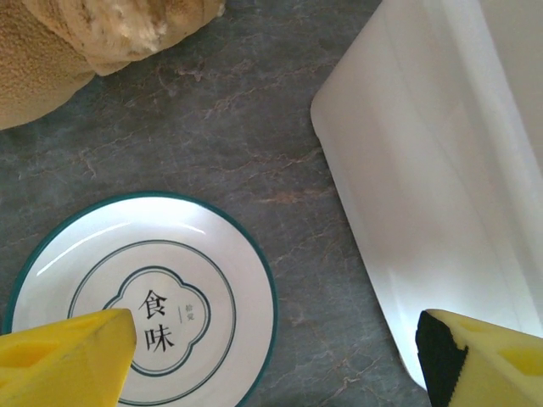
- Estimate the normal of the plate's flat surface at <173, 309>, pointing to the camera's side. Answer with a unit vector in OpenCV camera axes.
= (0.24, -0.08, -0.97)
